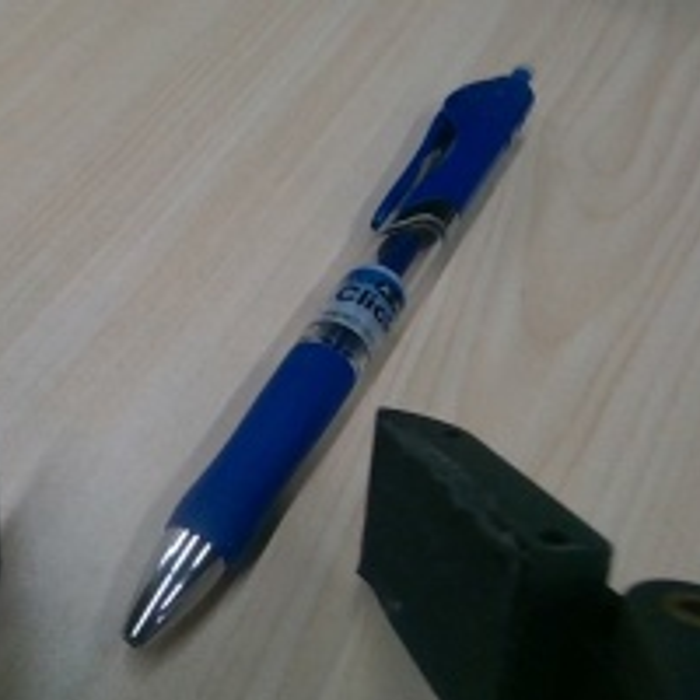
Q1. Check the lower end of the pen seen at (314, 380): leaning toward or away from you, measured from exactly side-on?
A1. toward

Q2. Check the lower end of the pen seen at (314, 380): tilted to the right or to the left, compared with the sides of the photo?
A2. left

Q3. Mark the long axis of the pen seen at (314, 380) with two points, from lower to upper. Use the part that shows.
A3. (137, 649) and (519, 66)

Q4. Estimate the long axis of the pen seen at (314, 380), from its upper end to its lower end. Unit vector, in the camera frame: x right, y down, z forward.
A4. (-0.40, 0.66, -0.64)

